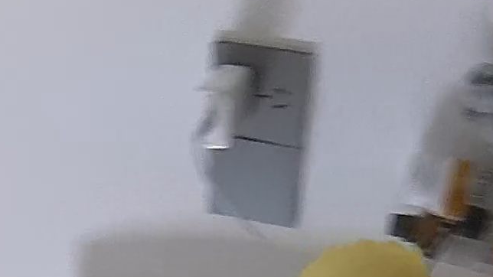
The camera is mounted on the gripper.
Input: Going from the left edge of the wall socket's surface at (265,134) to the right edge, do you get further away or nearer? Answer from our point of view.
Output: nearer
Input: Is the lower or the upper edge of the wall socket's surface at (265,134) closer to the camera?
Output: upper
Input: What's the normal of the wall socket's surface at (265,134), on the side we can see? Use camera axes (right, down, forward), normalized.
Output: (-0.33, 0.34, -0.88)
